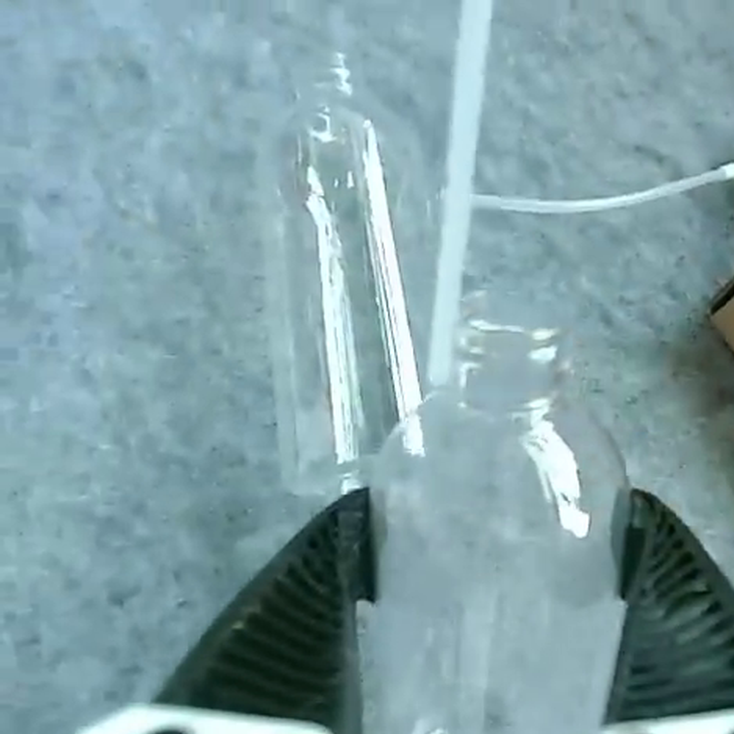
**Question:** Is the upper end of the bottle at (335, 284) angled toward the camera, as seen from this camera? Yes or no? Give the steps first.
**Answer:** Ends: upper (323, 52); lower (346, 496)
Axis, lower to upper (right, down, forward): [-0.06, -0.94, 0.33]
Result: No

